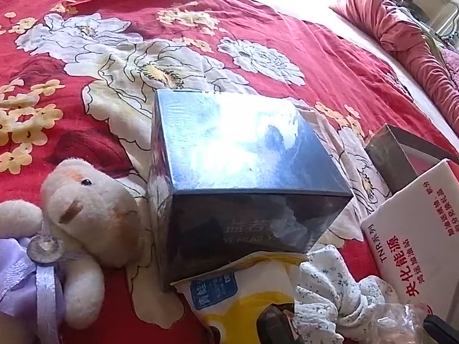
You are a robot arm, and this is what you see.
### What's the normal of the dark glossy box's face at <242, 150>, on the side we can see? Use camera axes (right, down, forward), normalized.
x=0.24, y=-0.70, z=-0.67

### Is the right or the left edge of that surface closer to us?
Left.

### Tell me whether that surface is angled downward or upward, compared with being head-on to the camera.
Up.

